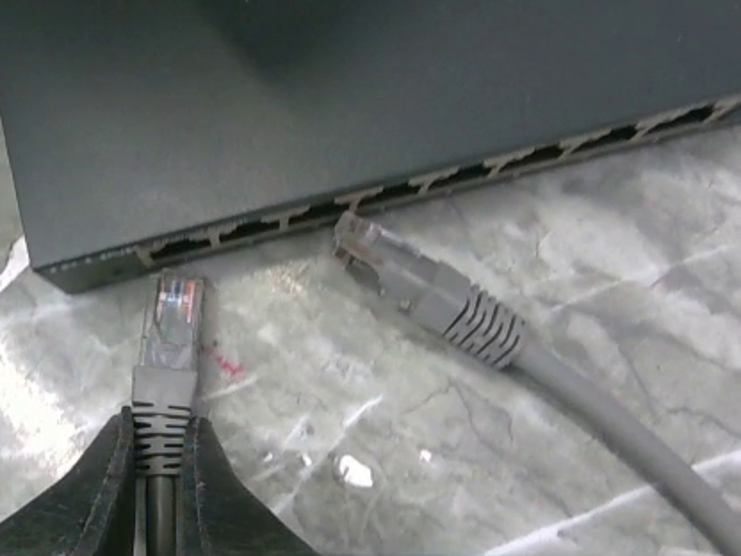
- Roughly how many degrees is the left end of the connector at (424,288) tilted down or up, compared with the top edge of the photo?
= up by 36°
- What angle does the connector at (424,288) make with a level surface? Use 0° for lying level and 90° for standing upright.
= 1°
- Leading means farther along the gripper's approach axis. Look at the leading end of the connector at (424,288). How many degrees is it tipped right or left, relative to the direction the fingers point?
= left by 54°
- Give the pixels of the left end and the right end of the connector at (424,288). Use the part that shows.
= (336,226) and (517,355)
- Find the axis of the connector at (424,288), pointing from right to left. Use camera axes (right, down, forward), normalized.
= x=-0.80, y=-0.60, z=0.02
